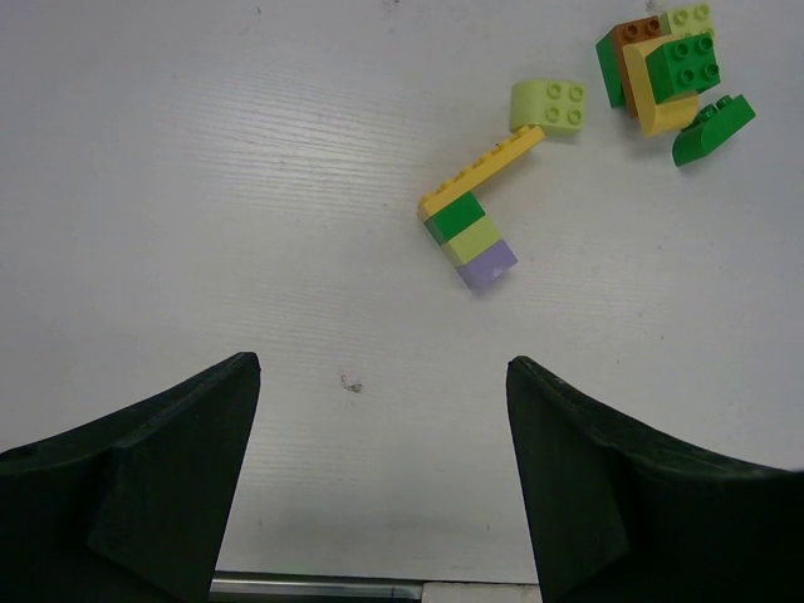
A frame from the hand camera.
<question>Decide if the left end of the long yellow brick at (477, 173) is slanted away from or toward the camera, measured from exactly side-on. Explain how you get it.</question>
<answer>Ends: left (417, 214); right (541, 128)
Axis, right to left (right, down, forward): (-0.81, 0.58, -0.11)
Result: toward the camera</answer>
